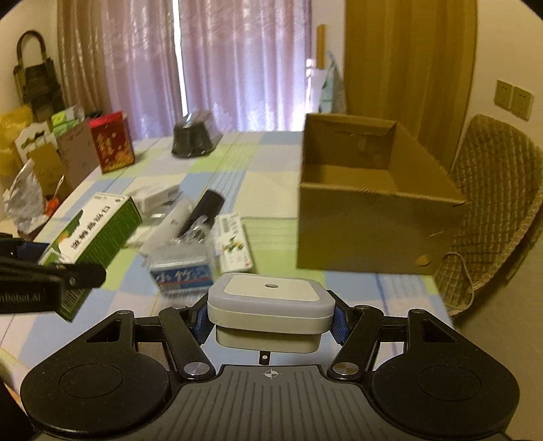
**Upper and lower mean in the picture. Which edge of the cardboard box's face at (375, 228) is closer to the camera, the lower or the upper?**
The upper edge

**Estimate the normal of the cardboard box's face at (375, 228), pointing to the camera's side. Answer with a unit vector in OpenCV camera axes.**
x=-0.15, y=0.61, z=-0.78

